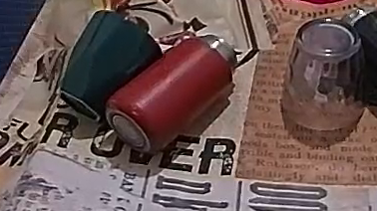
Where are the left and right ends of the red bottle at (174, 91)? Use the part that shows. (121, 138) and (227, 41)
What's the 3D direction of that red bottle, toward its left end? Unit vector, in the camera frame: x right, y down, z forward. [-0.61, 0.63, -0.49]
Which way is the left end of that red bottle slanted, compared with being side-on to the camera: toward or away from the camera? toward the camera
